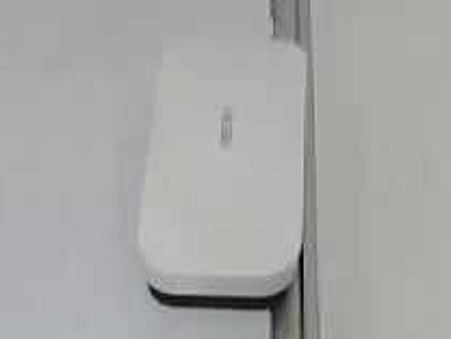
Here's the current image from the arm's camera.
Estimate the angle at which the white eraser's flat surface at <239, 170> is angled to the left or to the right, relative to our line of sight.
Left by 2°.

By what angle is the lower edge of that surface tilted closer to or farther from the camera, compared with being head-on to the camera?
Closer by 47°.

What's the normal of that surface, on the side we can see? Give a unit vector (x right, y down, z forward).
x=-0.03, y=-0.73, z=-0.69

